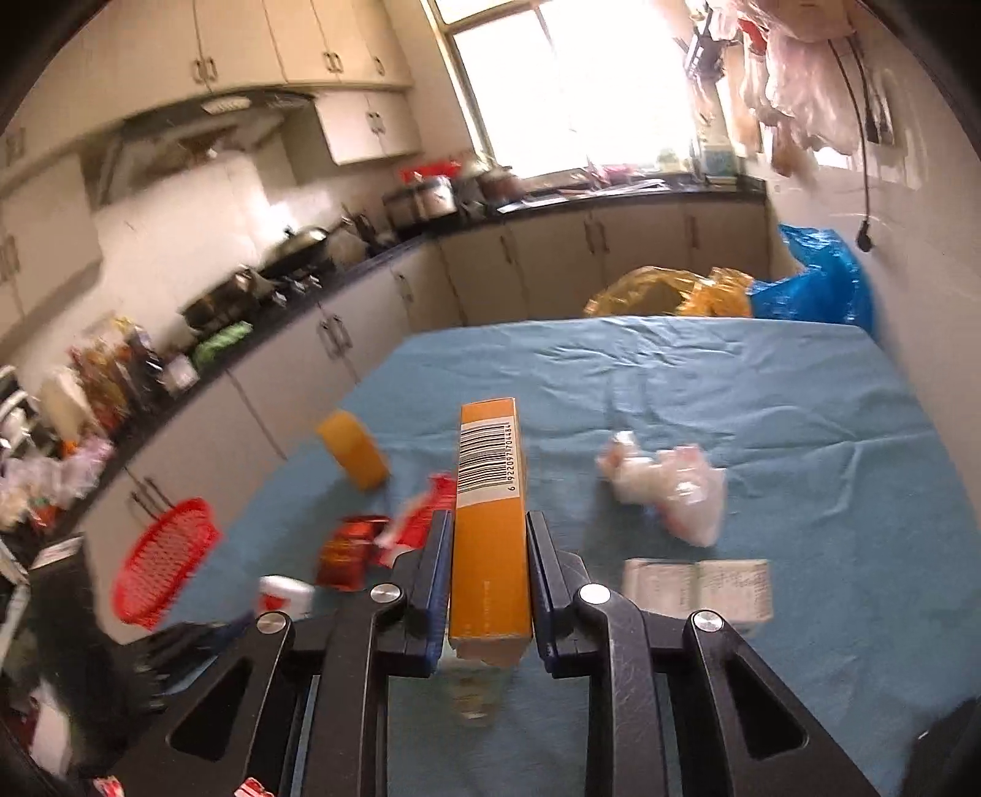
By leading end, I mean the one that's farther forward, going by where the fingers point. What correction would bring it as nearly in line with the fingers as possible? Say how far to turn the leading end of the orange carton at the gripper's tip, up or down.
Turn it 26° down.
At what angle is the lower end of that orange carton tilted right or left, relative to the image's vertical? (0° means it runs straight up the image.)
0°.
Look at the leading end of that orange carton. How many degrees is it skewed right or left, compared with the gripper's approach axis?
1° right.
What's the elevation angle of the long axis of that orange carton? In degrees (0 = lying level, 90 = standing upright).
4°.
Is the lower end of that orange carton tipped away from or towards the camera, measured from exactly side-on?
Towards.
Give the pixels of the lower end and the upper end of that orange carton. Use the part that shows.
column 488, row 665 and column 489, row 397
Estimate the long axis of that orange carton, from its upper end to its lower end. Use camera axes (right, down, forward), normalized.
x=0.00, y=0.60, z=-0.80
